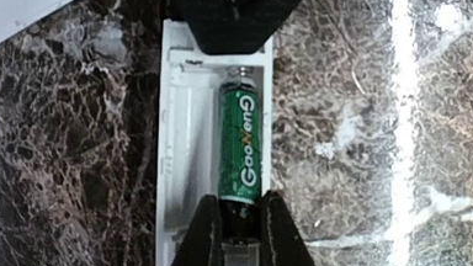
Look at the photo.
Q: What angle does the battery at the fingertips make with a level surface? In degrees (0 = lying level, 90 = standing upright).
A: 17°.
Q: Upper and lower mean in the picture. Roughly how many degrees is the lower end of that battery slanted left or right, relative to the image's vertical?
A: Left by 1°.
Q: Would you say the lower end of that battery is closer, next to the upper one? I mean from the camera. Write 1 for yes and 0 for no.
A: 1
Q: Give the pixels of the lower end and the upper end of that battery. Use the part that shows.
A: (239, 243) and (241, 68)
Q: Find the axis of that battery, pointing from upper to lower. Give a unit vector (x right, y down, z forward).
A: x=-0.02, y=0.97, z=-0.25
